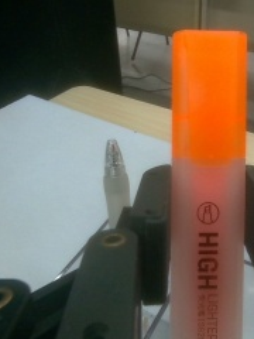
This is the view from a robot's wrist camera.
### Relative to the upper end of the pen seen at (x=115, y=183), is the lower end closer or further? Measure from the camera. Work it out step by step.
Ends: lower (x=117, y=227); upper (x=114, y=139)
Axis, upper to lower (right, down, forward): (0.03, 0.99, 0.16)
Result: further

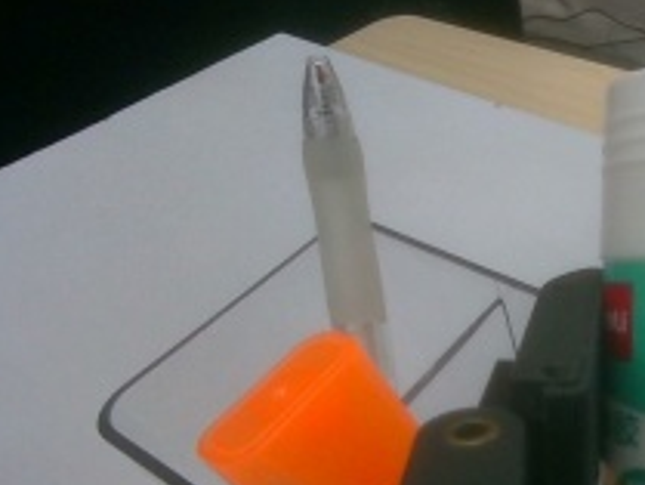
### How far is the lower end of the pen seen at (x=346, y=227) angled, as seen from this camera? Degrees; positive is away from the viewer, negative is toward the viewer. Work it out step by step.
Ends: lower (x=374, y=388); upper (x=316, y=57)
Axis, upper to lower (right, down, forward): (0.16, 0.98, 0.14)
Result: 7

